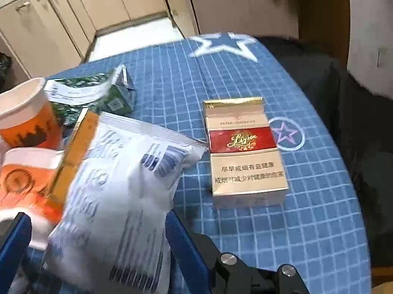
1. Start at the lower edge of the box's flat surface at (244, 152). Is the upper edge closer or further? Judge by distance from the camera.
Further.
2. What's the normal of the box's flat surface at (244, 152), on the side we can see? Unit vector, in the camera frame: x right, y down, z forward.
(-0.08, -0.60, -0.79)
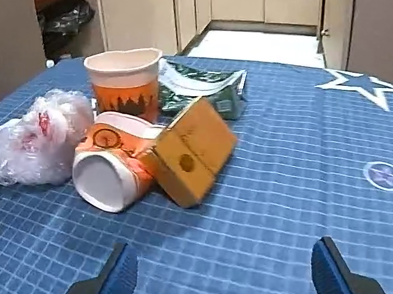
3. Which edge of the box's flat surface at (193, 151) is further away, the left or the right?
Right.
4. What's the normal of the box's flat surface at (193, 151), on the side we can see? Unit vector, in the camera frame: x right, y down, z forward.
(0.66, -0.38, -0.65)
